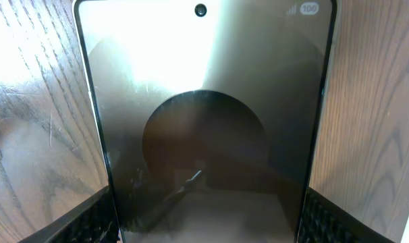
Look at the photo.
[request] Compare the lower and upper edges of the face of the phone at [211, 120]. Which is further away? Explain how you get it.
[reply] Normal (right, down, forward): x=-0.06, y=0.34, z=-0.94
Result: lower
